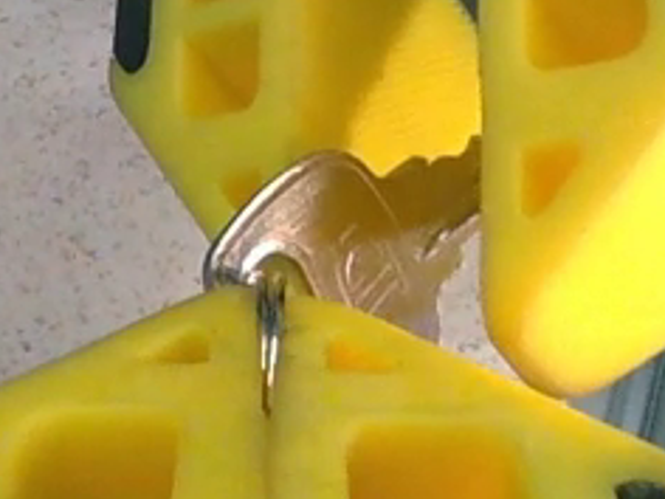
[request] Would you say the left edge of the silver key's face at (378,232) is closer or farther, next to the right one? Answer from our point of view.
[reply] closer
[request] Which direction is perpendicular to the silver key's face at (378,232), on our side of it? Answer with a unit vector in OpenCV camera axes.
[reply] [0.85, -0.05, -0.52]
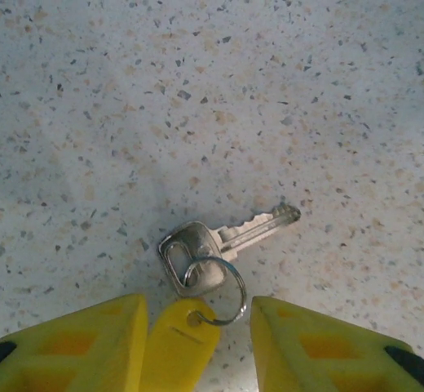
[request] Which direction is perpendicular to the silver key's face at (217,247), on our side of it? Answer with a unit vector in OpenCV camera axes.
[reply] [0.16, -0.10, -0.98]
